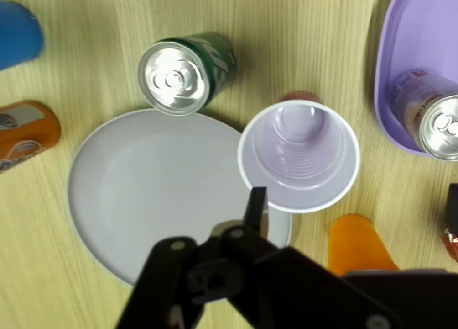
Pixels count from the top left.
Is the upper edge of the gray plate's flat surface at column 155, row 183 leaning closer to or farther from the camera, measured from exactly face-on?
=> closer to the camera
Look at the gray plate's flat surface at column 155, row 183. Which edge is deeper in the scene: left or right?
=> the left edge
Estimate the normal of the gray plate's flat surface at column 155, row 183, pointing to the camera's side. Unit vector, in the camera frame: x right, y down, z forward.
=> x=-0.20, y=0.38, z=-0.90
